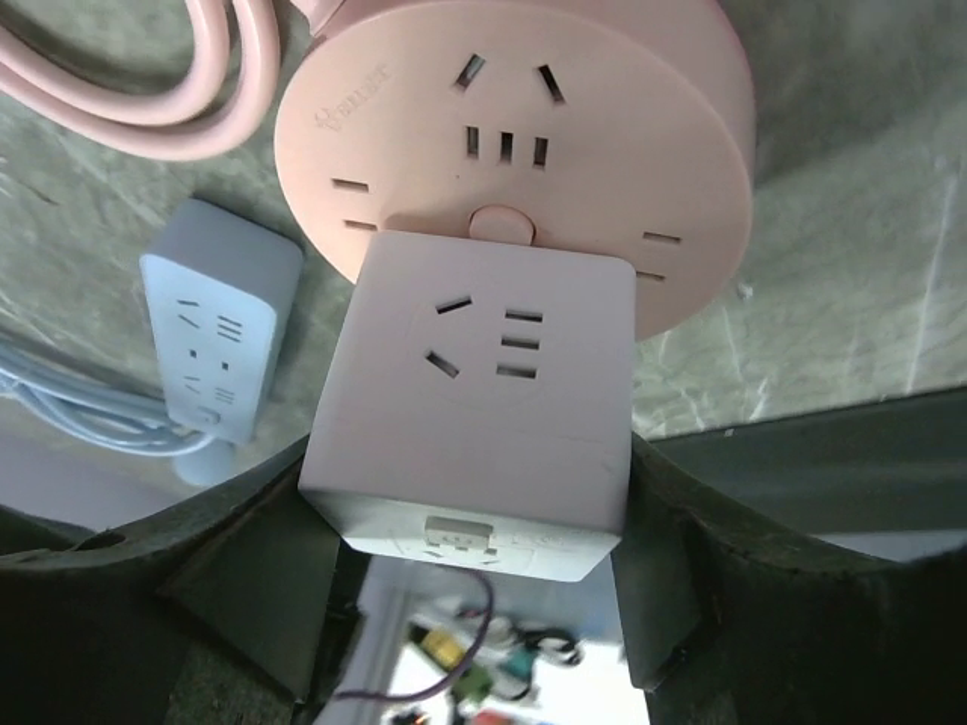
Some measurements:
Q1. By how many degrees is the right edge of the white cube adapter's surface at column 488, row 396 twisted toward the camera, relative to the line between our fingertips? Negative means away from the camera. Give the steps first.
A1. Normal (right, down, forward): [-0.01, -0.42, -0.91]
Line between the fingertips: [1.00, 0.00, -0.03]
Result: -1

